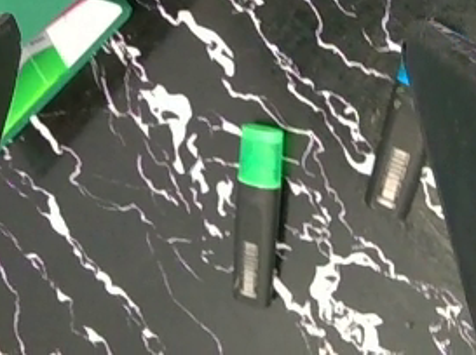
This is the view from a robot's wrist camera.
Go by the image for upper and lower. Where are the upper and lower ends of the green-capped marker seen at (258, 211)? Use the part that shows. (264, 125) and (251, 304)
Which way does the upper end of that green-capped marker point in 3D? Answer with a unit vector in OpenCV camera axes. (0.08, -0.94, -0.34)
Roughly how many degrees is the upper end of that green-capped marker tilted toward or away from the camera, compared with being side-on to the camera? 23° toward the camera
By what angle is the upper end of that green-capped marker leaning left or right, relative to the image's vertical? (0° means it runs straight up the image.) 4° right
